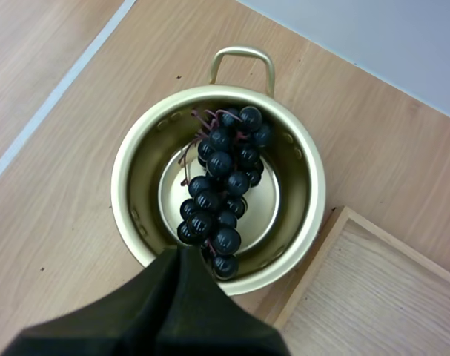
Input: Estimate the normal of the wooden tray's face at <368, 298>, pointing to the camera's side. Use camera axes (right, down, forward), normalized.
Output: [0.01, -0.20, -0.98]
